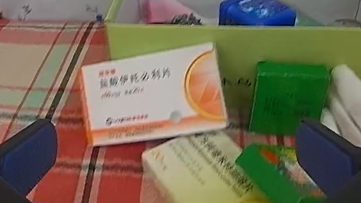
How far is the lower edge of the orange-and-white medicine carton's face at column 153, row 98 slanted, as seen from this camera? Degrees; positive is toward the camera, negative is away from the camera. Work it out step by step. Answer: Normal (right, down, forward): (-0.20, 0.05, -0.98)
Result: -2
